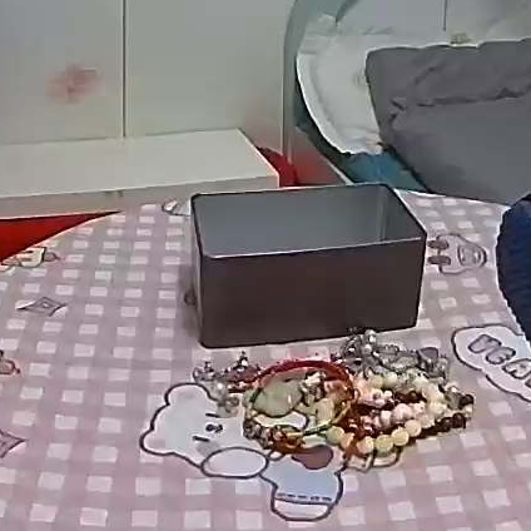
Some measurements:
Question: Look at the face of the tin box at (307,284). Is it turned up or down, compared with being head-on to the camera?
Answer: Down

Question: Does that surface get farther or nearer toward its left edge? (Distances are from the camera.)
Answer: Nearer

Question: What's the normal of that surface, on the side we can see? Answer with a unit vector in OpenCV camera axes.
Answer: (0.17, 0.48, -0.86)

